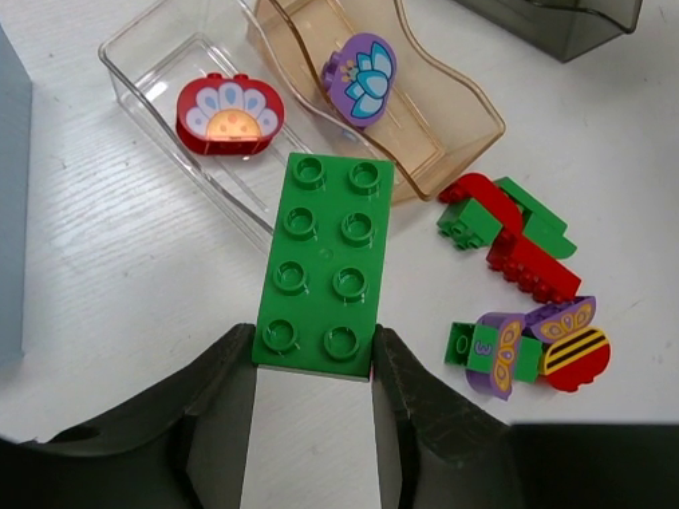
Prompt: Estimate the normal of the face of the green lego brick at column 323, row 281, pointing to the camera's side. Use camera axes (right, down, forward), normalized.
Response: [-0.05, -0.38, -0.92]

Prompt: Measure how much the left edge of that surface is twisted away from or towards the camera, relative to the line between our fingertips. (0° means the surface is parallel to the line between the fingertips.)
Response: away by 3°

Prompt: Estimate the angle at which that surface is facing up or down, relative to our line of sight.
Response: up by 20°

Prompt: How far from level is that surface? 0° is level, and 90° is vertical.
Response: 28°

